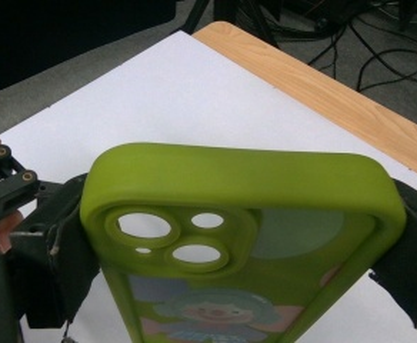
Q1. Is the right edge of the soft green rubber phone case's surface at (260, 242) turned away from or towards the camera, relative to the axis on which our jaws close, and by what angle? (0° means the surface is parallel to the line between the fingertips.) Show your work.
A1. Normal (right, down, forward): x=0.00, y=0.71, z=-0.71
Line between the fingertips: x=1.00, y=0.01, z=0.04
Result: 1° towards the camera

